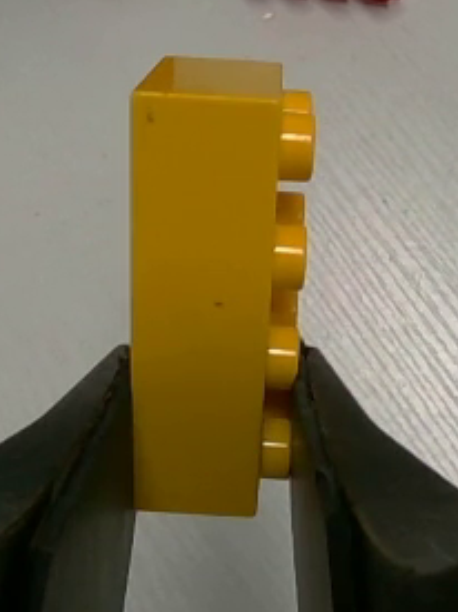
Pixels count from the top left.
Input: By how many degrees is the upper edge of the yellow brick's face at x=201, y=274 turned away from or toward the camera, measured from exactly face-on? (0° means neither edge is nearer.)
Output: 23° toward
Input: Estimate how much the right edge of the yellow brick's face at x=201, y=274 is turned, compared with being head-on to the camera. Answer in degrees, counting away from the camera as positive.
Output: -6
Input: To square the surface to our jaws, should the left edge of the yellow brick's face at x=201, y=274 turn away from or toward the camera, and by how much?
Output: turn it 2° toward the camera
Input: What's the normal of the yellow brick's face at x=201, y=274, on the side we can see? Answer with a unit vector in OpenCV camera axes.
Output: [-0.07, 0.42, -0.91]
